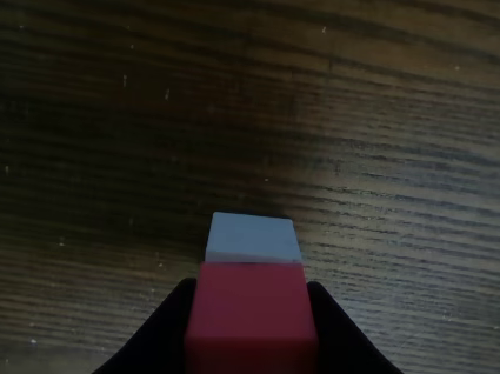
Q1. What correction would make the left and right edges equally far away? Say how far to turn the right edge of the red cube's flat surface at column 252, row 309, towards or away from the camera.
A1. turn it towards the camera by 5°

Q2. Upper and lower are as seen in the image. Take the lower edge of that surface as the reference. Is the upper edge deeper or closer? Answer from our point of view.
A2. deeper

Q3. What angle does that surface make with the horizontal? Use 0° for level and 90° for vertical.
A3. 84°

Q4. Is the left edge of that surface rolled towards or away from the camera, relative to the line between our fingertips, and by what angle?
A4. towards by 3°

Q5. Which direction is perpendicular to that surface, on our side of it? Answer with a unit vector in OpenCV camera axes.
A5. [0.05, -0.91, -0.41]

